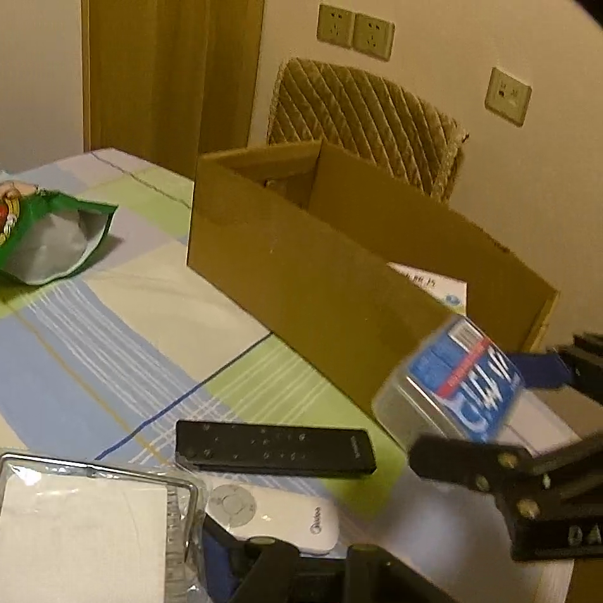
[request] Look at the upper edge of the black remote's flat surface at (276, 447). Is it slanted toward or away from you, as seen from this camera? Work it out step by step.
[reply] Normal (right, down, forward): (0.25, -0.77, -0.58)
Result: Away.
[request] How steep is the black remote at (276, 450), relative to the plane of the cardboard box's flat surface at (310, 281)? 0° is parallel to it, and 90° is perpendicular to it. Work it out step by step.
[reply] Ends: right (377, 453); left (174, 445)
Axis, left to right (right, down, forward): (0.95, 0.07, 0.31)
Other normal: (-0.62, 0.32, -0.72)
Result: 52 degrees.
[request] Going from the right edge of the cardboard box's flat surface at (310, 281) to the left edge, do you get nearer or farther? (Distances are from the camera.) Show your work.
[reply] Normal (right, down, forward): (-0.62, 0.32, -0.72)
Result: Farther.
